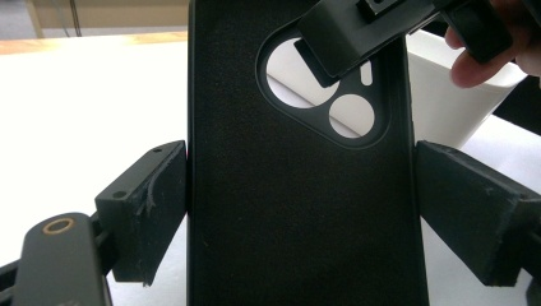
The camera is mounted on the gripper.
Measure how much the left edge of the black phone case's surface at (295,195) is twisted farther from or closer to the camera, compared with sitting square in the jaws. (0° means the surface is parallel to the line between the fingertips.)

closer to the camera by 1 deg

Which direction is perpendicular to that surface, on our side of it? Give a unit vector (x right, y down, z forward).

[0.01, -0.26, -0.96]

